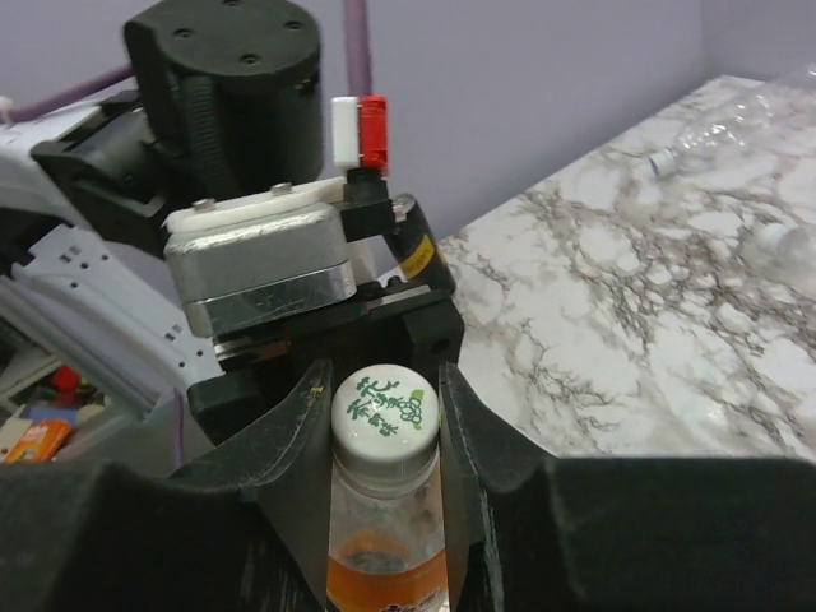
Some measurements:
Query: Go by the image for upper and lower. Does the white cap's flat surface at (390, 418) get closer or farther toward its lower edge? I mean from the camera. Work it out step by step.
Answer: Normal (right, down, forward): (0.03, -0.63, -0.78)
Result: closer
